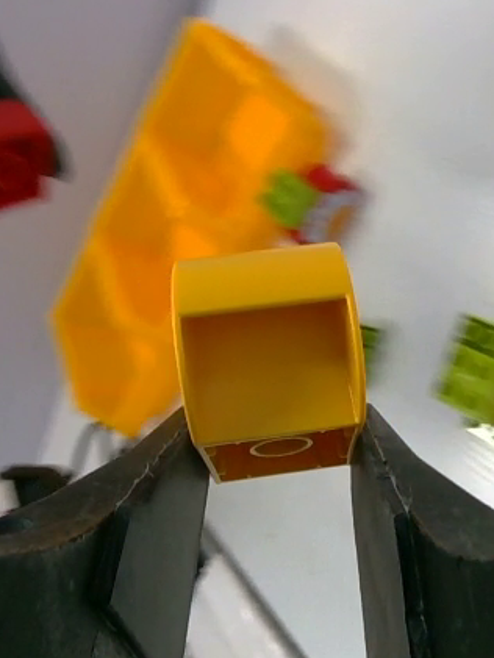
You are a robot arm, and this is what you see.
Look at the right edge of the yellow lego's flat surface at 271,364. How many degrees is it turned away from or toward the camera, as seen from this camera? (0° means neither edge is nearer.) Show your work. Normal (right, down, forward): (-0.03, 0.03, -1.00)
Result: 0 degrees
